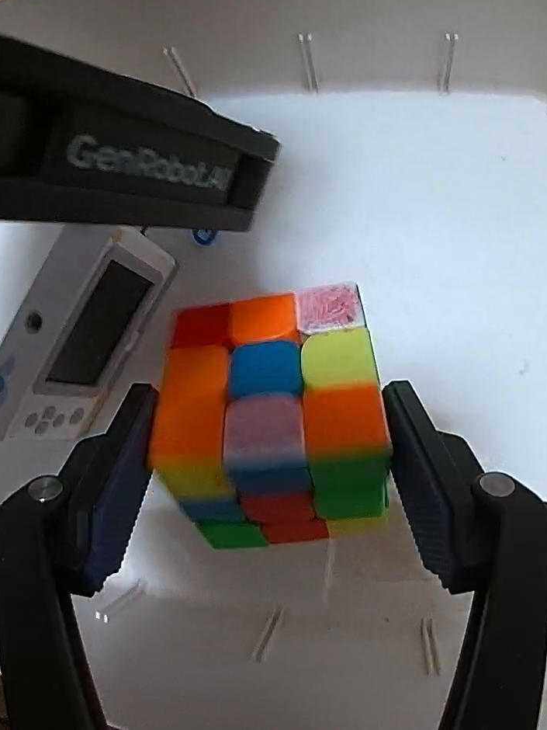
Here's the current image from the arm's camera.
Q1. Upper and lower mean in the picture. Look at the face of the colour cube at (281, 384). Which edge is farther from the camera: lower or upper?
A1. The upper edge

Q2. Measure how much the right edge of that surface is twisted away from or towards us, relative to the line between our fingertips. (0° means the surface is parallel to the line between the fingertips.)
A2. Towards us by 11 degrees

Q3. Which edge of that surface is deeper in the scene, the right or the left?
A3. The left edge

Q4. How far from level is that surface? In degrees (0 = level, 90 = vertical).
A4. 34 degrees

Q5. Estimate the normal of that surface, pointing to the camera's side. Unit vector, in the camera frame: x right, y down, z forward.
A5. x=-0.18, y=-0.62, z=-0.76

